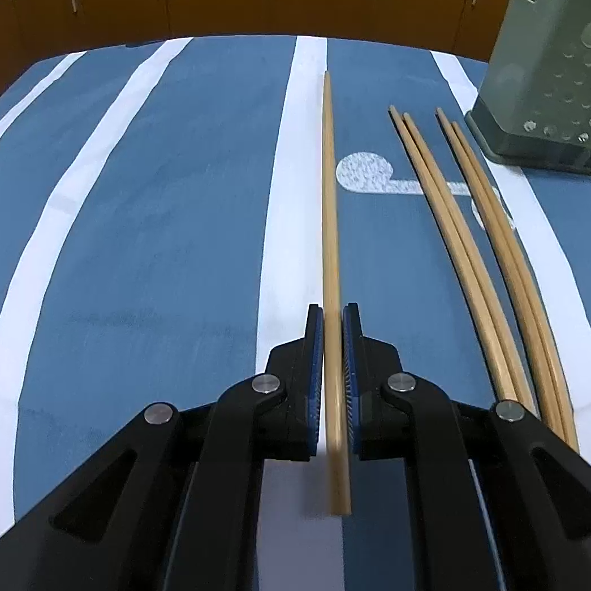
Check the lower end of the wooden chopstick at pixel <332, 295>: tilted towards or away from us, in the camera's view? Towards us.
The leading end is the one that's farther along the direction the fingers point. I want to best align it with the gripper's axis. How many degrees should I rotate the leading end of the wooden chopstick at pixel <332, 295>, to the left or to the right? Turn it to the right by 2°.
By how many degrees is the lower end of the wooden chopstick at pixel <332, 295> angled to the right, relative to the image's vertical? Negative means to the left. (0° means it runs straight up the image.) 2
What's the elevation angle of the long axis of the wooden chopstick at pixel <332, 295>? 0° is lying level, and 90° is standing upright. 1°.
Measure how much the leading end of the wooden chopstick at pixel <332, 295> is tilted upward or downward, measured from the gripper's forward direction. Upward by 36°.
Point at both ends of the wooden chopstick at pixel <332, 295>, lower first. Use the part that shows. <339, 515> and <325, 71>
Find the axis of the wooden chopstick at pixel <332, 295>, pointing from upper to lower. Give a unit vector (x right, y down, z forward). (-0.03, 0.88, -0.47)
